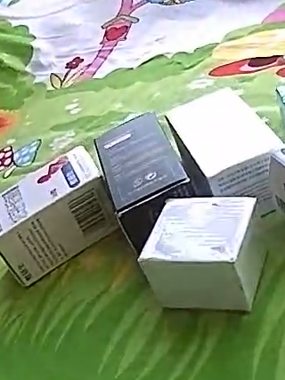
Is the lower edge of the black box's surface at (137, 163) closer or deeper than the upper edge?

closer

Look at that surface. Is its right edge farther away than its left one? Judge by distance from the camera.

no

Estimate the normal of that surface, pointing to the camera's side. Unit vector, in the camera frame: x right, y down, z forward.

(-0.36, -0.75, -0.56)

